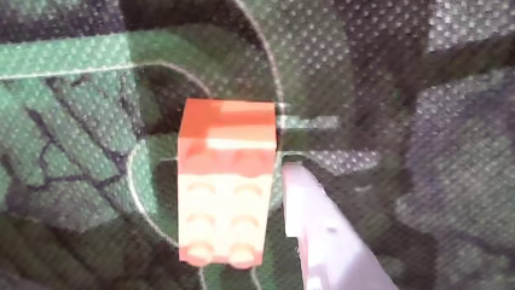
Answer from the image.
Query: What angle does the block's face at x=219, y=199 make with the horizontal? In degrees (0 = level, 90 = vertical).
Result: 6 degrees
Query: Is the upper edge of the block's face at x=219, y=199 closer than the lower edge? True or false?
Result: true
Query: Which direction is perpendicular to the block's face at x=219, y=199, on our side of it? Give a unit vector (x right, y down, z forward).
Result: (0.00, 0.62, -0.78)
